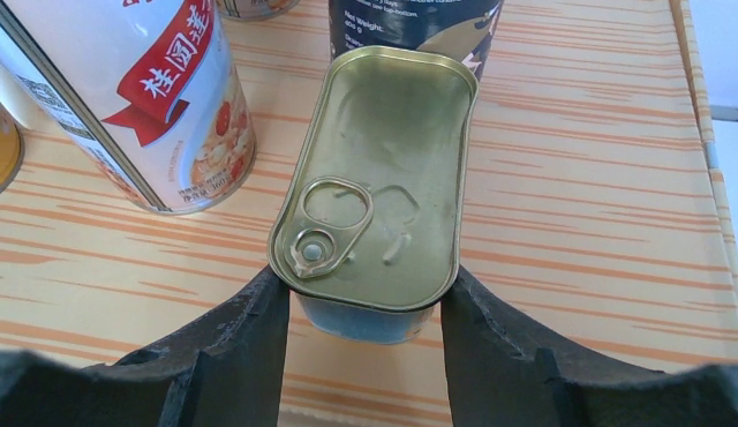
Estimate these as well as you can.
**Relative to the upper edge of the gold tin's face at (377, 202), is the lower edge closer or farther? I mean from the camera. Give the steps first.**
Normal (right, down, forward): [-0.01, -0.46, -0.89]
Result: Closer

